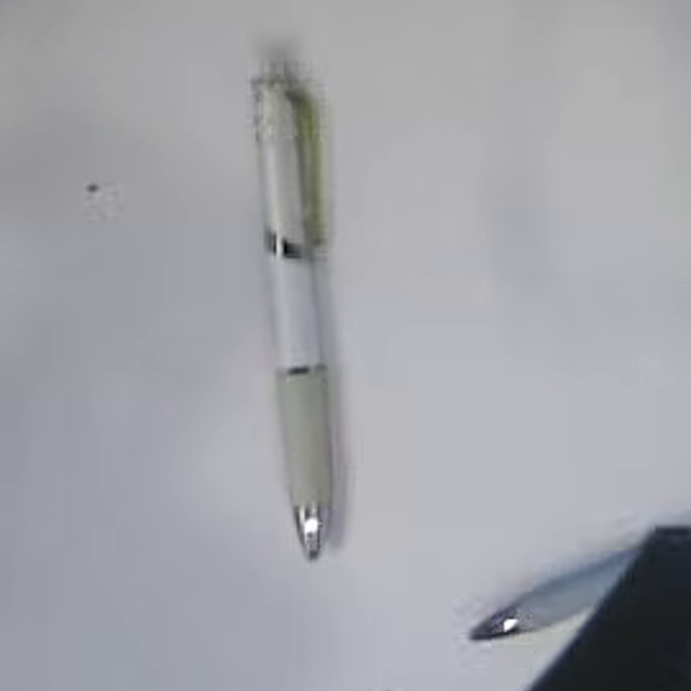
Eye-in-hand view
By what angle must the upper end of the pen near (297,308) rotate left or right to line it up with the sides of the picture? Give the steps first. Ends: upper (280,57); lower (314,558)
Result: turn it right by 4°
